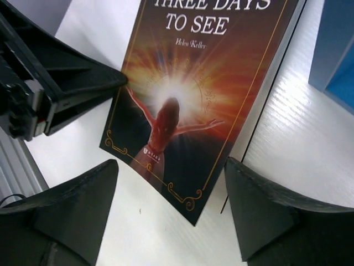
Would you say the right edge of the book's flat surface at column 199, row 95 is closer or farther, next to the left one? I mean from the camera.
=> Closer.
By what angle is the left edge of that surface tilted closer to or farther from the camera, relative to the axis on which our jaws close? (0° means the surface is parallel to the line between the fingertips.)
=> Farther by 31 deg.
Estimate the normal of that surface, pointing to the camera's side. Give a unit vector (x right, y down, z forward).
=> (-0.53, -0.01, -0.85)
